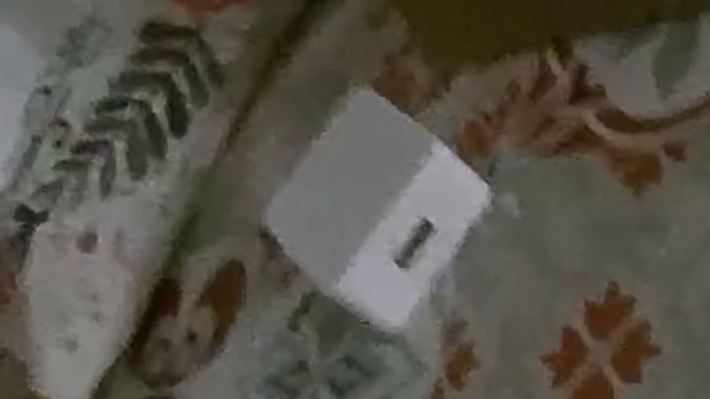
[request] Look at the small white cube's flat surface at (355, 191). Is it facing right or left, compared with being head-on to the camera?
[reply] left
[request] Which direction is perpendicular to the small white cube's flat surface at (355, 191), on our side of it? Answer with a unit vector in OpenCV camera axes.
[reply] [-0.68, -0.50, -0.53]
